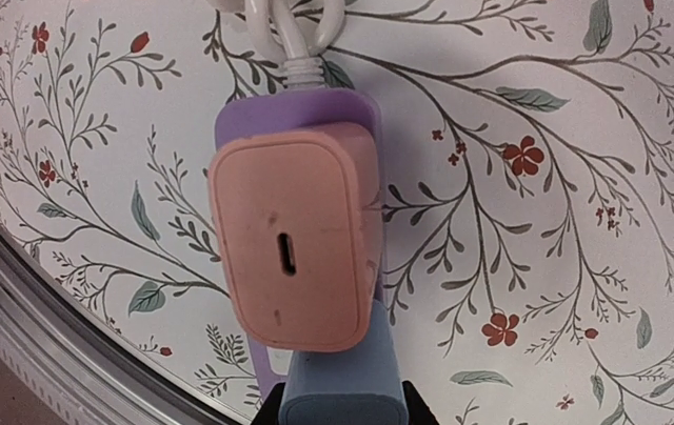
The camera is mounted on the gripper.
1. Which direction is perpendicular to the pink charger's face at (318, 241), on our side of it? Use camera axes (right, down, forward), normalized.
x=-0.13, y=0.21, z=-0.97
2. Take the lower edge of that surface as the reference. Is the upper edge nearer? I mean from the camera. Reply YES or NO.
YES
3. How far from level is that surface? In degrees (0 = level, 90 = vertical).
3 degrees.
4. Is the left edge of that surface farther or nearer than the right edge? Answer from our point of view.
Farther.
